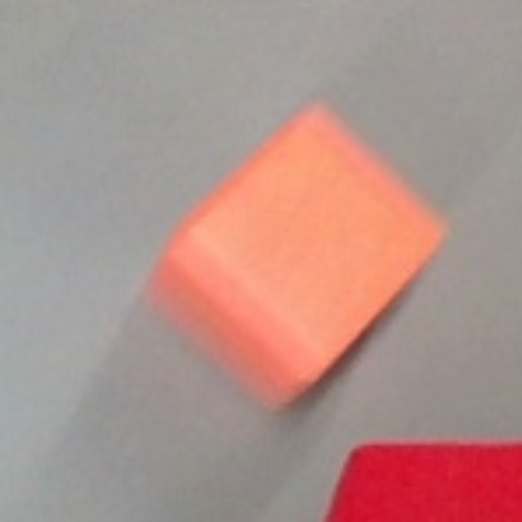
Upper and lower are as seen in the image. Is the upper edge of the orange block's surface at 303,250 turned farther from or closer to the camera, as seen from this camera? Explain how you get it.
Normal (right, down, forward): [0.18, -0.22, -0.96]
Result: Farther from the camera
